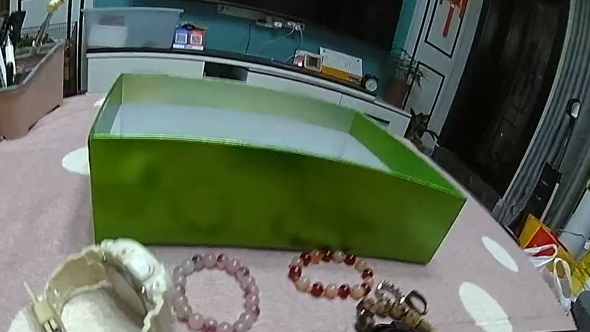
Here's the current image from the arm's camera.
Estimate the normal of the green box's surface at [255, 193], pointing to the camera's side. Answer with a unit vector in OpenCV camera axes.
[0.32, 0.44, -0.84]
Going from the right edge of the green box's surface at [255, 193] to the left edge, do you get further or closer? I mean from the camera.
closer
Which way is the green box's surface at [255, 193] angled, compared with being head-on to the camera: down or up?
down
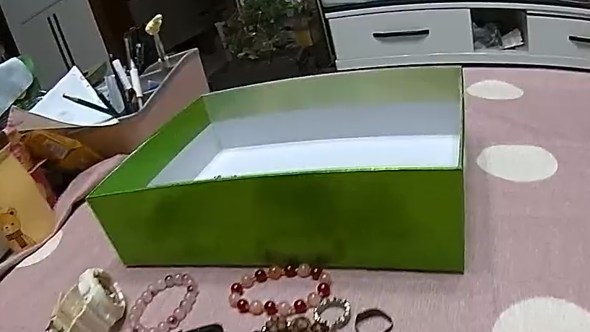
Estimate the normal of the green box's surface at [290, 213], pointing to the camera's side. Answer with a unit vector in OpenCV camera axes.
[-0.30, 0.50, -0.81]
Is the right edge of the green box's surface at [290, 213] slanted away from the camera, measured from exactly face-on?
no
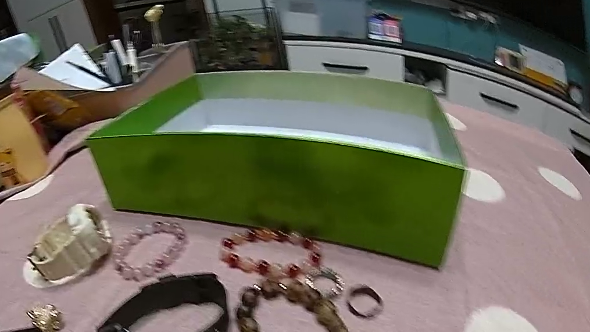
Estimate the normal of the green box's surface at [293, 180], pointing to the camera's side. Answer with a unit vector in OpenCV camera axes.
[-0.25, 0.44, -0.86]
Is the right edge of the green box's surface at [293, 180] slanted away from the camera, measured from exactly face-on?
no
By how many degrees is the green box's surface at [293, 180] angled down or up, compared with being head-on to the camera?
down by 29 deg
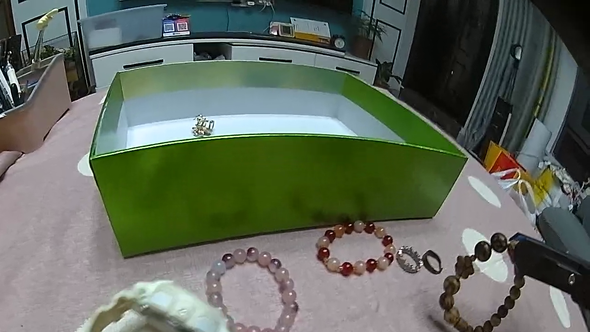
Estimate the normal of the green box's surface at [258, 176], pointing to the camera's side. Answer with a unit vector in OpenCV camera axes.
[0.40, 0.54, -0.74]
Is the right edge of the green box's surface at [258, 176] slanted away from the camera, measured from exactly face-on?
yes
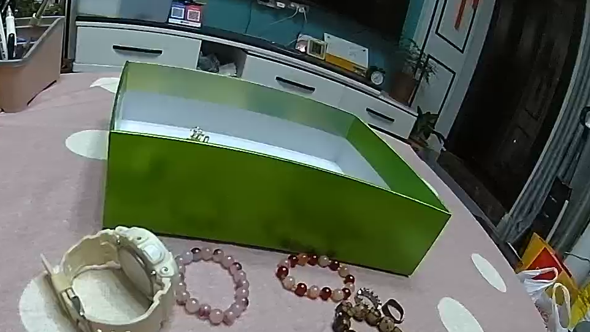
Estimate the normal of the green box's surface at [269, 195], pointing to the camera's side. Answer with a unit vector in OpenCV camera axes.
[0.29, 0.48, -0.83]
